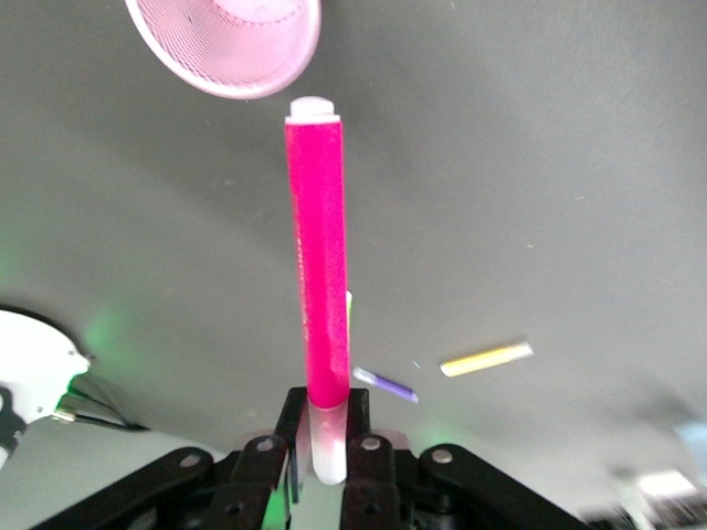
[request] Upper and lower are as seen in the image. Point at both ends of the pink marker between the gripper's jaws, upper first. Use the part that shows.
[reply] (314, 97) and (332, 483)
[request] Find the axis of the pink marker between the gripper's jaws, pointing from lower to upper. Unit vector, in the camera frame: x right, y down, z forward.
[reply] [-0.01, -0.91, -0.42]
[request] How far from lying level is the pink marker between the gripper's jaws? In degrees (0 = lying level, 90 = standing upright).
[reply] 23°
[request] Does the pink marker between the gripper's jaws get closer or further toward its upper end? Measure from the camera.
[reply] Closer
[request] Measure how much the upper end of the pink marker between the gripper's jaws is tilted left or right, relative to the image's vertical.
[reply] 3° left
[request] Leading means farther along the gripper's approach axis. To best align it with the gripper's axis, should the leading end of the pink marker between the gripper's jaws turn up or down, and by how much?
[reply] Turn it 70° up
